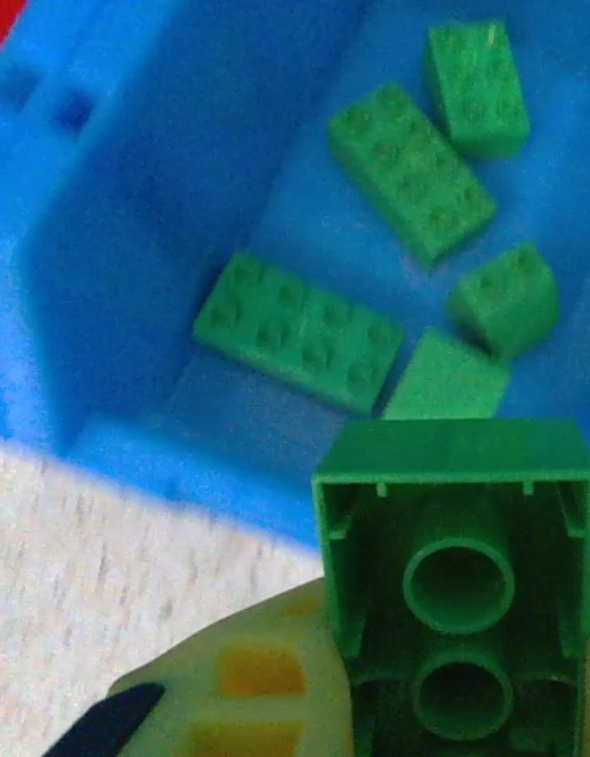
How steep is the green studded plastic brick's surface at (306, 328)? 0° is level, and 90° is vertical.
0°
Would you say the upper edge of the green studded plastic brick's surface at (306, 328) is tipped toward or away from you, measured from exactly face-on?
Away from me
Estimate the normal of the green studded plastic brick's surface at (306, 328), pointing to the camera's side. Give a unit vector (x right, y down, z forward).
(-0.06, -0.19, -0.98)
